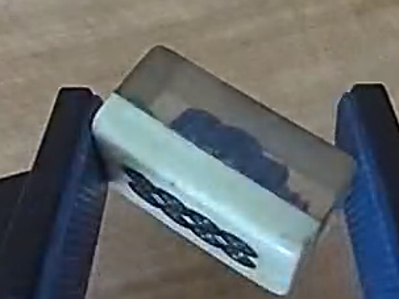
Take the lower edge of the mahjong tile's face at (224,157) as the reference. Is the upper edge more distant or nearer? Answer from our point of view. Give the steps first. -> Normal (right, down, forward): (-0.01, -0.42, -0.91)
Result: More distant
